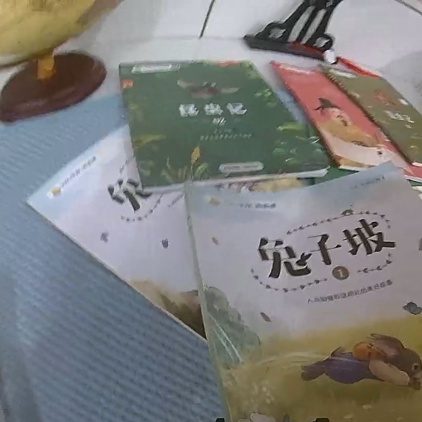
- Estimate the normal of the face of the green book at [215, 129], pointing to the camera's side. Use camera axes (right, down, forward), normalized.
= (0.17, -0.59, -0.79)
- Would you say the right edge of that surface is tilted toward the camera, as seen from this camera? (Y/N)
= N
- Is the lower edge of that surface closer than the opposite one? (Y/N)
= Y
